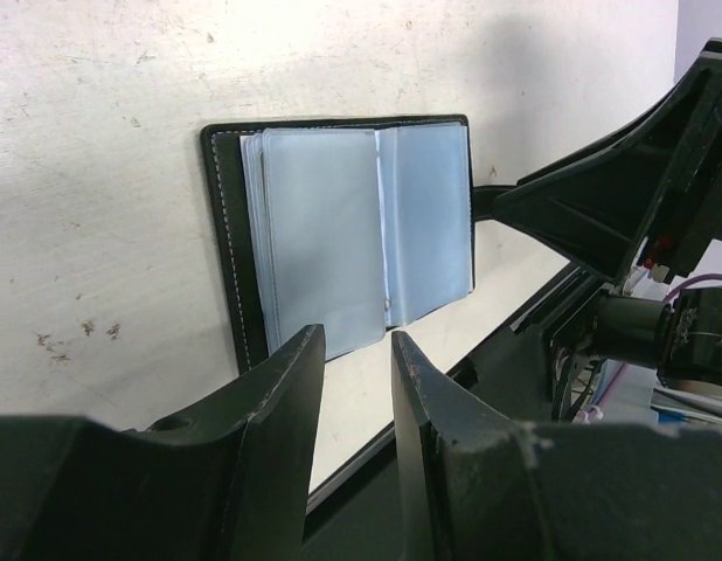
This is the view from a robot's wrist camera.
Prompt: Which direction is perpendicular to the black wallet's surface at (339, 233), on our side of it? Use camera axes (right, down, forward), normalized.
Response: x=0.66, y=0.16, z=-0.73

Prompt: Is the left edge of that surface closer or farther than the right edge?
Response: closer

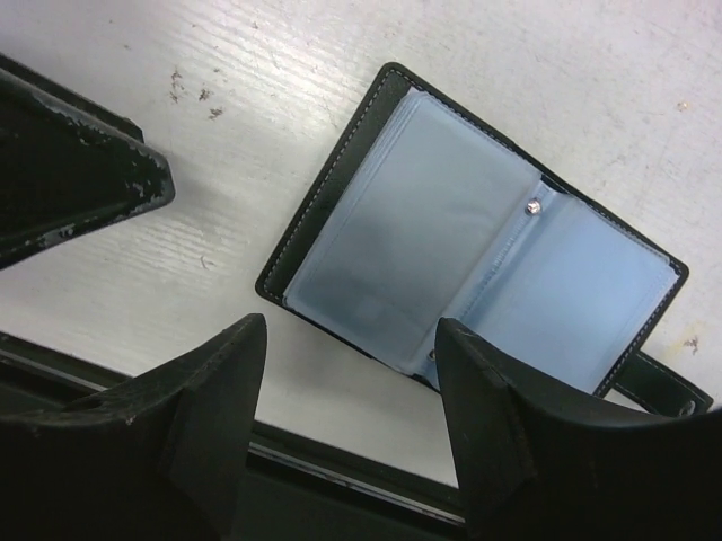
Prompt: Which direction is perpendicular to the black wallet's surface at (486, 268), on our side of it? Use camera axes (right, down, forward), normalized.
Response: x=0.05, y=0.20, z=-0.98

